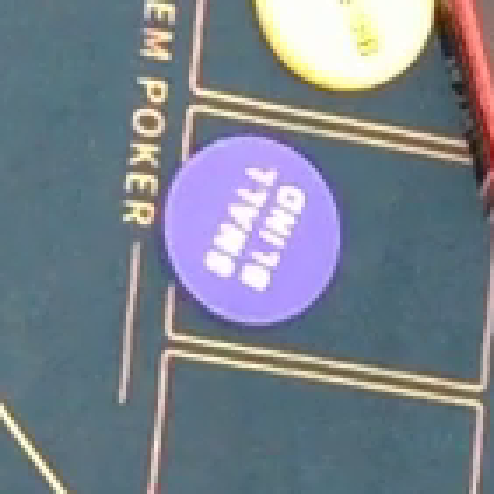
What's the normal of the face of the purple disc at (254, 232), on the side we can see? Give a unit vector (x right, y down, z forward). x=0.43, y=-0.31, z=-0.85
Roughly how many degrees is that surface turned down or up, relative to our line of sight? 21° up
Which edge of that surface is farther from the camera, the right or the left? Right
